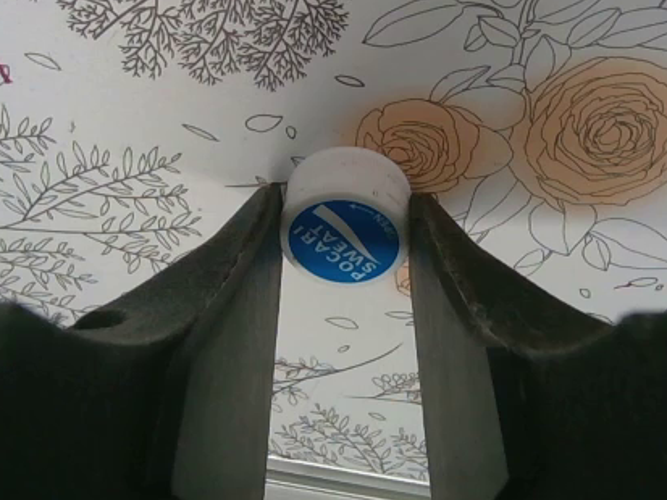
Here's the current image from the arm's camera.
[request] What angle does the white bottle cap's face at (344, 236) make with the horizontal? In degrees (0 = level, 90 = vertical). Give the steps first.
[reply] Normal (right, down, forward): (-0.11, 0.68, -0.73)
Up: (-0.11, 0.70, -0.71)
Result: 2 deg.
